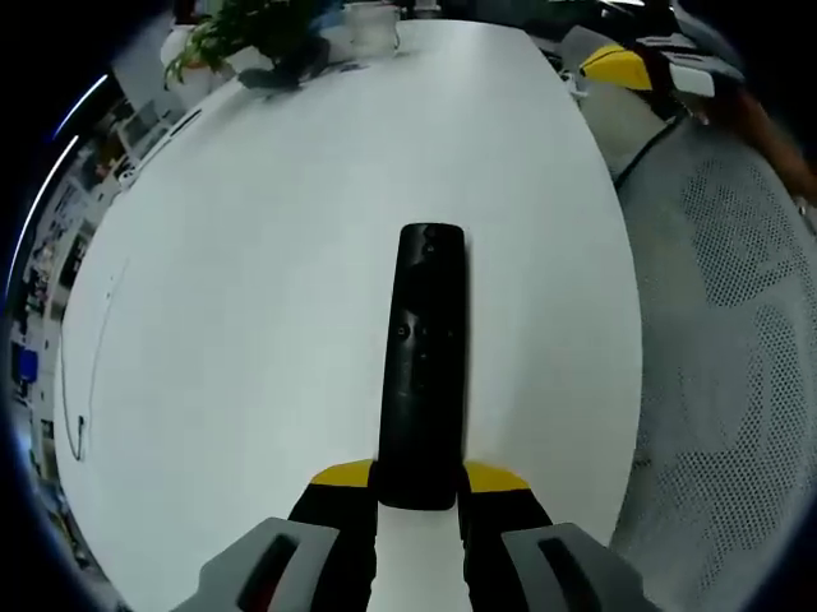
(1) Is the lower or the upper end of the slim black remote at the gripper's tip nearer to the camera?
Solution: lower
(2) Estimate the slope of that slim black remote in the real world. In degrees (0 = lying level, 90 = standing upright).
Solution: 1 degree
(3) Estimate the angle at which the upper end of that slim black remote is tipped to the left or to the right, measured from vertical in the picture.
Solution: right by 4 degrees
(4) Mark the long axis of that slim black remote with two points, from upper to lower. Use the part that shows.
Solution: (434, 223) and (416, 509)
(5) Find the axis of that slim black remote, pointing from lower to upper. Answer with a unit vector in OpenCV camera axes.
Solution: [0.08, -0.93, 0.35]
